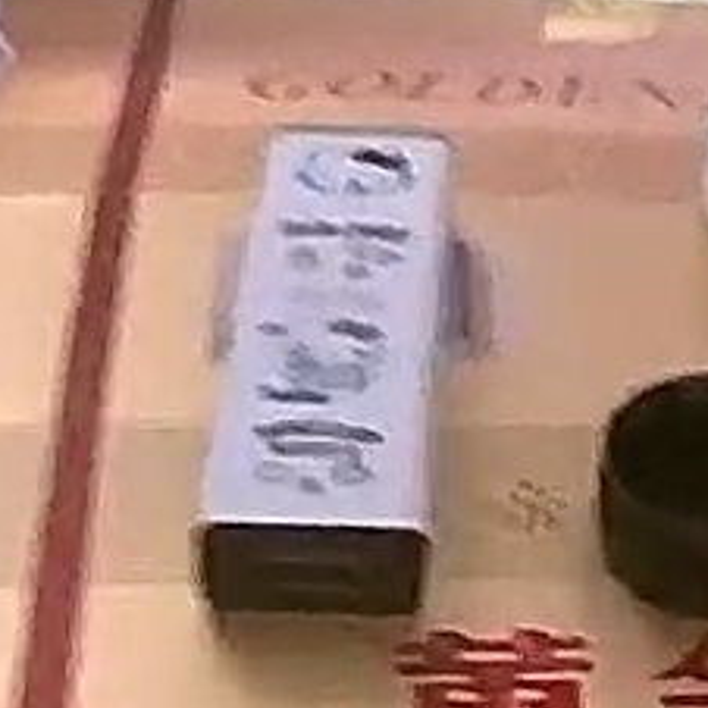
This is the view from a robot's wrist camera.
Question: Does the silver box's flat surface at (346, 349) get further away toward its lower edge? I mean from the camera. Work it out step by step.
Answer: Normal (right, down, forward): (0.02, -0.78, -0.63)
Result: No

